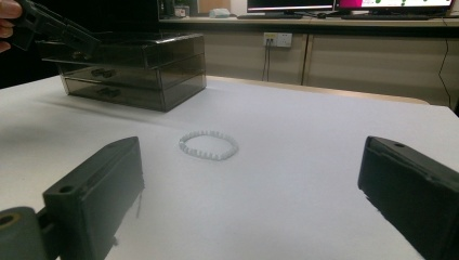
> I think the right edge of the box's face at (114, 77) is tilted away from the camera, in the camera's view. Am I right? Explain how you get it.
Normal (right, down, forward): x=-0.40, y=0.43, z=-0.81
Result: No
